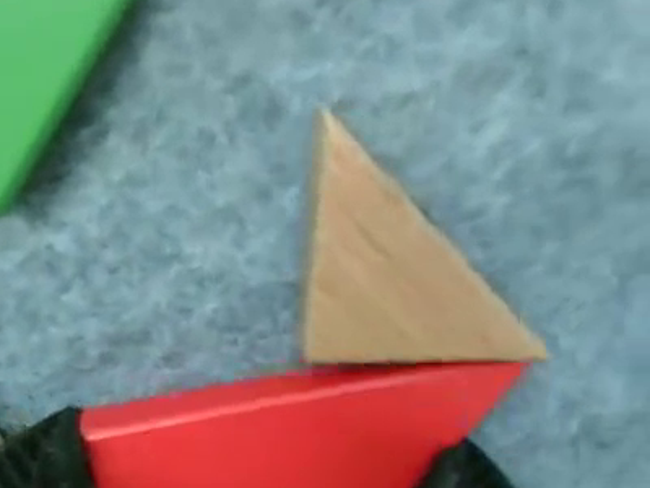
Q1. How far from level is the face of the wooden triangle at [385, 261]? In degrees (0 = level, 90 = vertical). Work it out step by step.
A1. Normal (right, down, forward): [0.22, 0.23, -0.95]
Up: [0.23, 0.33, -0.92]
Result: 6 deg

